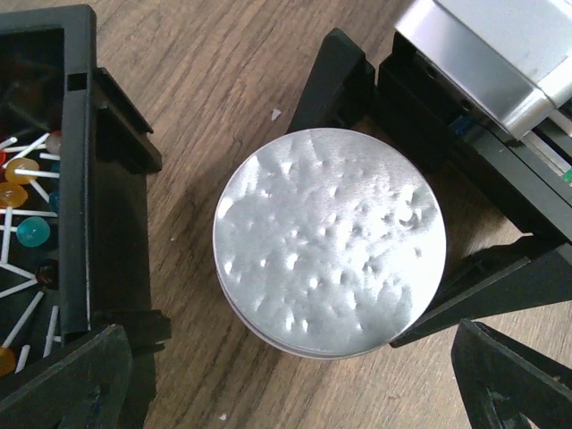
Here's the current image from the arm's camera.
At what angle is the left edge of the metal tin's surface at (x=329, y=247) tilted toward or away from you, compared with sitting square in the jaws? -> 3 degrees toward.
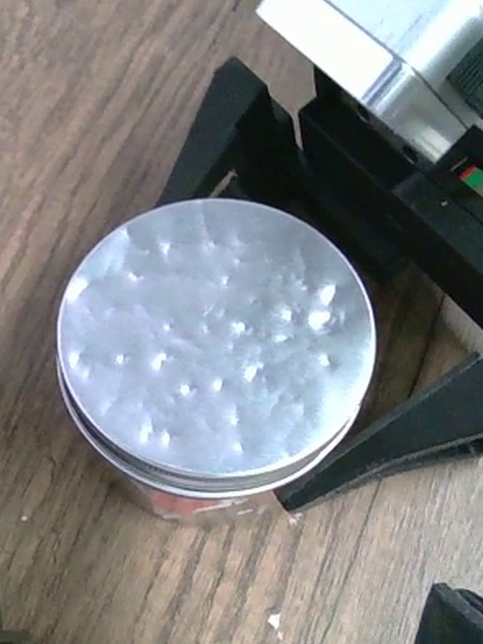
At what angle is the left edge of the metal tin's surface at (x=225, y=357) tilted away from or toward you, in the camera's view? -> 4 degrees toward.
